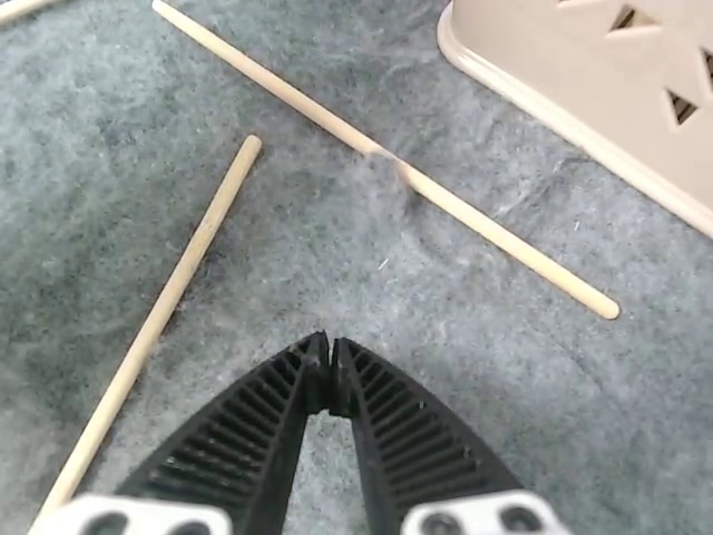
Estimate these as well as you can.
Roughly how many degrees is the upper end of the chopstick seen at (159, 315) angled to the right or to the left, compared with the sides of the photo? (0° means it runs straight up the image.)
right by 29°
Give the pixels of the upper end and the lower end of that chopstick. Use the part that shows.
(258, 137) and (42, 532)
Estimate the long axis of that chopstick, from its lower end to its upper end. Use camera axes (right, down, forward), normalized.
x=0.40, y=-0.88, z=0.24
